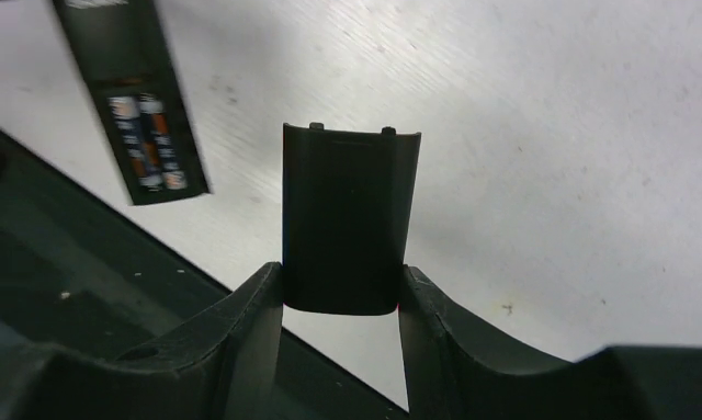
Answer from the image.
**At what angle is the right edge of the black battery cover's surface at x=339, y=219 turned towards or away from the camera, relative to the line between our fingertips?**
6 degrees towards the camera.

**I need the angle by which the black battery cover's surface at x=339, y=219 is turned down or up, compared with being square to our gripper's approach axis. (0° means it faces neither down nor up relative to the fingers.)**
31 degrees up.

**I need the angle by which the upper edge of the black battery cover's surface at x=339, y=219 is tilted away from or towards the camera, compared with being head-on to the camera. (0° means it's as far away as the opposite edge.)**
19 degrees towards the camera.

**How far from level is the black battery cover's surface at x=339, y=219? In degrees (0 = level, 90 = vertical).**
7 degrees.

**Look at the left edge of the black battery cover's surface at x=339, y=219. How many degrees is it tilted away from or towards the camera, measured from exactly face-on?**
7 degrees away from the camera.

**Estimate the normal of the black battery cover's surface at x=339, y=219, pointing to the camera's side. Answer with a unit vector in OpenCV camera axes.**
x=-0.09, y=0.30, z=-0.95

